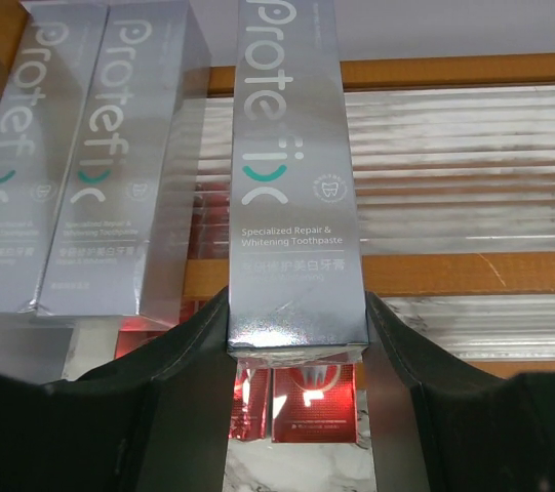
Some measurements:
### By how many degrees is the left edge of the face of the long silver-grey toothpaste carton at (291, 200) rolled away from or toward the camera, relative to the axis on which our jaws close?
toward the camera by 3°

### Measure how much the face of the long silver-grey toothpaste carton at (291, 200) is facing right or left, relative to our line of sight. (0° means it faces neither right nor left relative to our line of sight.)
left by 2°

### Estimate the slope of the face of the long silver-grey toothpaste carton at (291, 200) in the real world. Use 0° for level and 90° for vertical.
7°

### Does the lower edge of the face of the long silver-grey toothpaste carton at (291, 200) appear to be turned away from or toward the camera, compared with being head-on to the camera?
toward the camera

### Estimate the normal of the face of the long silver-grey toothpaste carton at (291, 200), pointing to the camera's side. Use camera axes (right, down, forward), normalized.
x=-0.06, y=-0.40, z=-0.91

